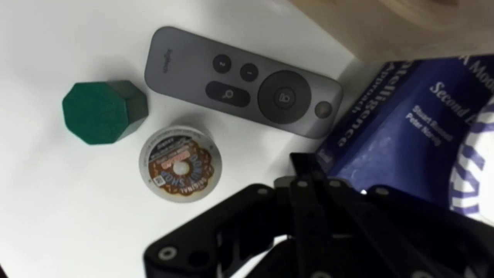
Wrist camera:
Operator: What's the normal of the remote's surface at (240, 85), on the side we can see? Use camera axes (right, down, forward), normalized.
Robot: x=0.02, y=0.25, z=-0.97
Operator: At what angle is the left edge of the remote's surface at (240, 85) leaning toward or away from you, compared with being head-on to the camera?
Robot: 0°
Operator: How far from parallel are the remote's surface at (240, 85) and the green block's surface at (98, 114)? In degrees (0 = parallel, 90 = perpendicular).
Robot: 3°
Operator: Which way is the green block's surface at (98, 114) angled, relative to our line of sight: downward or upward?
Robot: downward
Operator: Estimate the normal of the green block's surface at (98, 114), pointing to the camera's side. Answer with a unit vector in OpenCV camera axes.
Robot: x=0.07, y=0.24, z=-0.97
